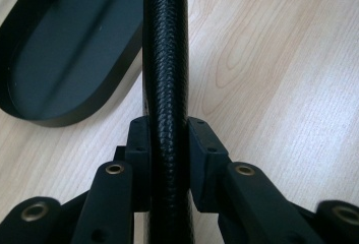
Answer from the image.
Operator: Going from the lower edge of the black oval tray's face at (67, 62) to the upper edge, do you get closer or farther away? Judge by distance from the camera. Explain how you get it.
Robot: Normal (right, down, forward): x=-0.05, y=-0.23, z=-0.97
Result: Farther away.
